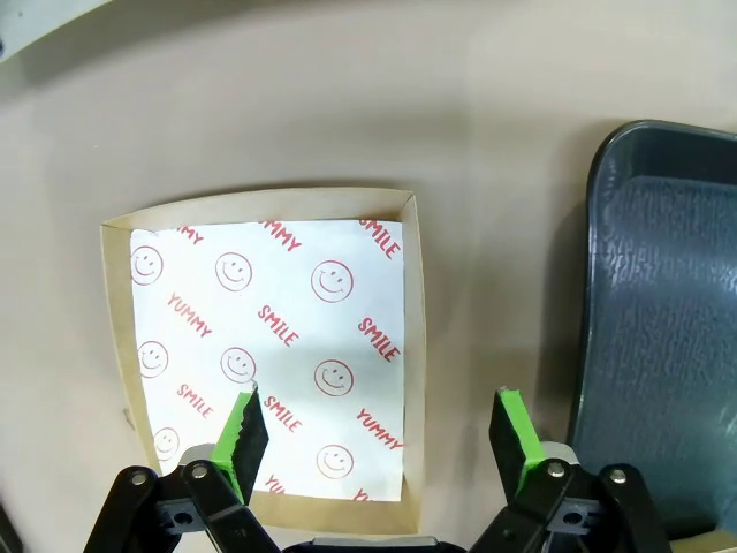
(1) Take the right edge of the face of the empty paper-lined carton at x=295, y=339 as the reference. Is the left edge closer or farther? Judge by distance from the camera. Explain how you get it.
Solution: Normal (right, down, forward): x=-0.13, y=0.16, z=-0.98
Result: Farther
